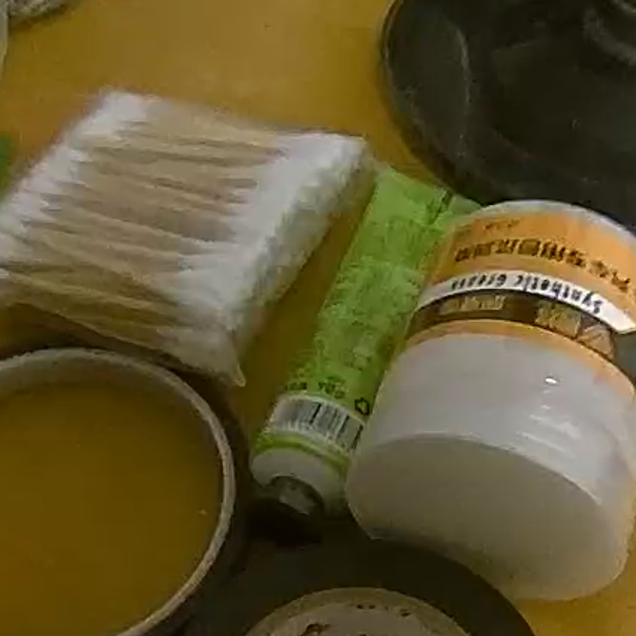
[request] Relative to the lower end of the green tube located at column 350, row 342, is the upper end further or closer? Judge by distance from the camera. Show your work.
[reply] Ends: upper column 419, row 178; lower column 282, row 507
Axis, lower to upper (right, down, forward): x=0.30, y=-0.65, z=0.70
Result: Further.
